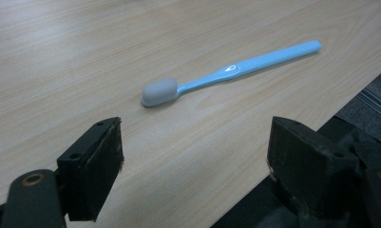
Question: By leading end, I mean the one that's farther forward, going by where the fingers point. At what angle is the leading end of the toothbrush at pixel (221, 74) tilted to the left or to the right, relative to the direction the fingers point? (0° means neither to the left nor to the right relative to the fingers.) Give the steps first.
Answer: Ends: right (320, 44); left (141, 99)
Axis, left to right (right, down, forward): [0.88, -0.32, 0.36]
Fingers: [-0.05, -0.30, 0.95]
Result: 66 degrees right

